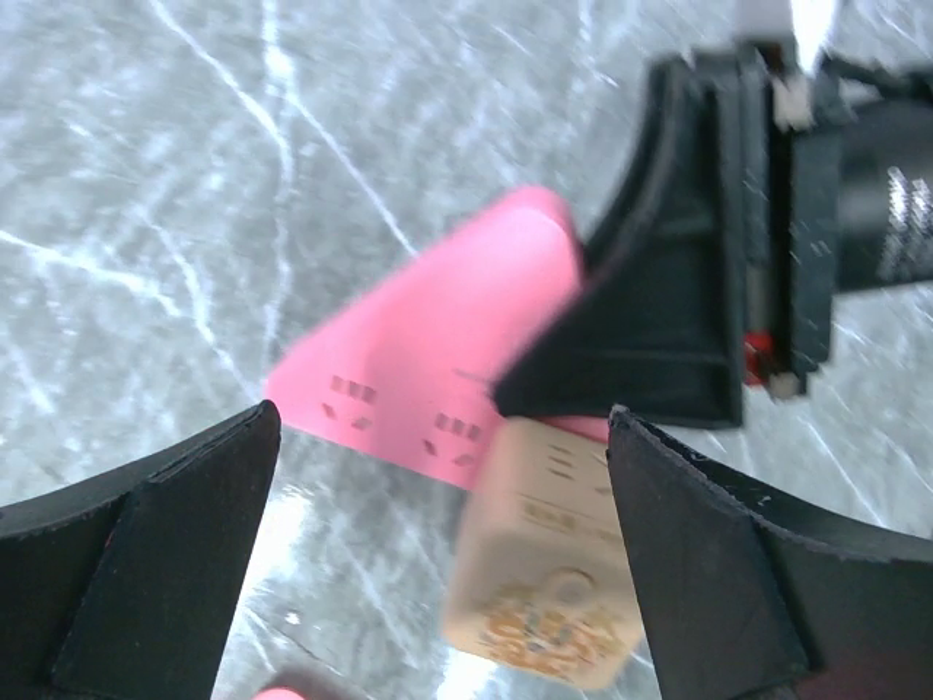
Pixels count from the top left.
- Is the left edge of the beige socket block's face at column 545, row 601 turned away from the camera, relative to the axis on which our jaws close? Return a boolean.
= True
